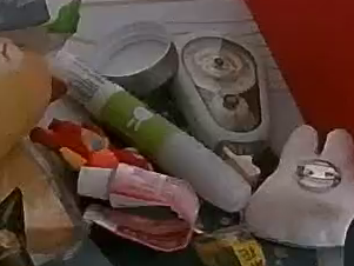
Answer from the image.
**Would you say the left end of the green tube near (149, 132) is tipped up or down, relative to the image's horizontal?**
up

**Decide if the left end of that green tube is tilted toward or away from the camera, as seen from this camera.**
away

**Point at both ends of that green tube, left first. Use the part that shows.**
(51, 60) and (247, 203)

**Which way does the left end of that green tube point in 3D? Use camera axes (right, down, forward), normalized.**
[-0.76, -0.54, 0.37]

